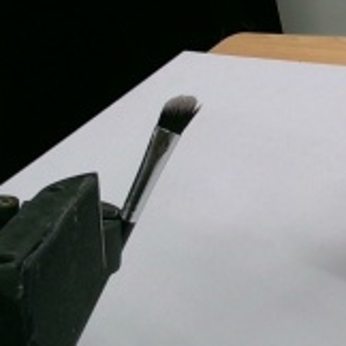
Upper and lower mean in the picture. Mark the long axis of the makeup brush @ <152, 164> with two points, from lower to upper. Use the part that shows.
<118, 237> and <186, 93>
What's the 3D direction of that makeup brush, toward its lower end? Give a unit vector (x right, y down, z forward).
x=-0.41, y=0.83, z=0.37
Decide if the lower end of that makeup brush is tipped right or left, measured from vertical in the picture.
left
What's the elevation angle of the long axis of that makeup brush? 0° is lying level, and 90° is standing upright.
43°
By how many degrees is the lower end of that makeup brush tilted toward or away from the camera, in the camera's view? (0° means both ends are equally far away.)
away by 22°
